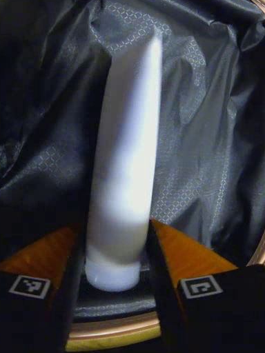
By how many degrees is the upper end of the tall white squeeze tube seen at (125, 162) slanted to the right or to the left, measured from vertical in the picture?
Right by 7°

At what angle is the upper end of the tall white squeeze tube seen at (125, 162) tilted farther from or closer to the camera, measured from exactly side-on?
Closer by 3°

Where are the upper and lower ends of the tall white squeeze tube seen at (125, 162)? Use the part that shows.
(139, 31) and (108, 291)

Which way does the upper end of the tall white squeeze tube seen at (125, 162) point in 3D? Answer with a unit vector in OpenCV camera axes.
x=0.10, y=-0.99, z=-0.10

